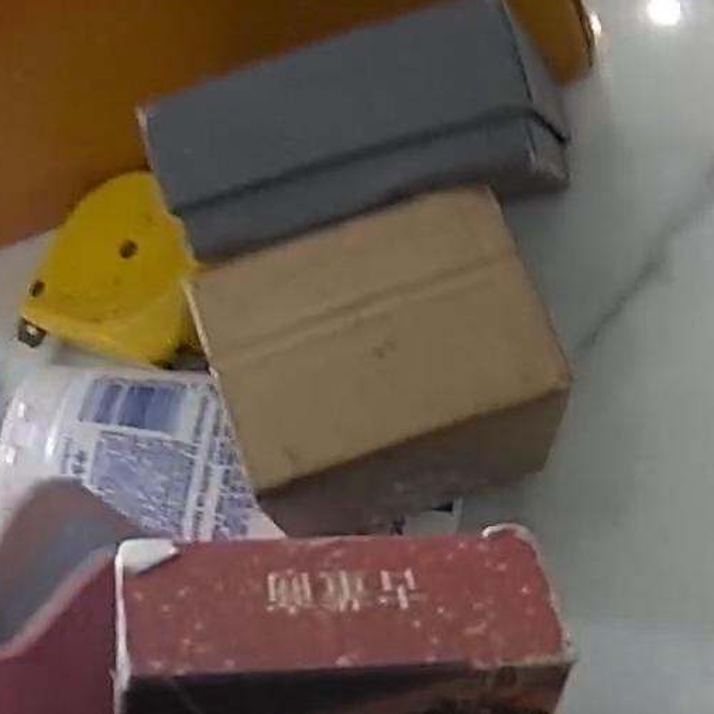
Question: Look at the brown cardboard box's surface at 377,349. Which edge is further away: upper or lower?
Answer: Upper.

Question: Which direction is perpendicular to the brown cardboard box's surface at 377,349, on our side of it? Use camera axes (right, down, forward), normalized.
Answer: (-0.13, -0.25, -0.96)

